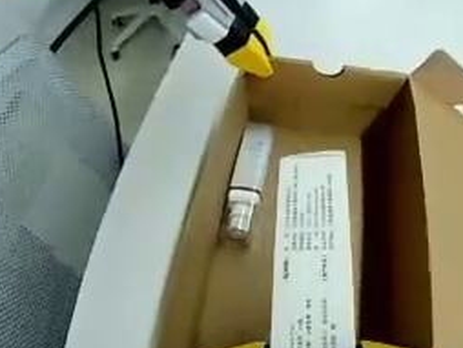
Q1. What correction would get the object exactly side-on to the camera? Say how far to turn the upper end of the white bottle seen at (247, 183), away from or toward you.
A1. Turn it toward me by 32 deg.

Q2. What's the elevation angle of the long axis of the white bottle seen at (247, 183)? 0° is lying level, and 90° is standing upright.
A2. 3 deg.

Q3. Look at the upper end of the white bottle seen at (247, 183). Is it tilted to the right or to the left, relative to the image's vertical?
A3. To the right.

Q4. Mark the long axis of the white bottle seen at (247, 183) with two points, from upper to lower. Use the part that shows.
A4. (261, 126) and (233, 240)

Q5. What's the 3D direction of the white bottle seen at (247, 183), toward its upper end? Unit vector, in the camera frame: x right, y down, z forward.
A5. (0.23, -0.82, 0.53)

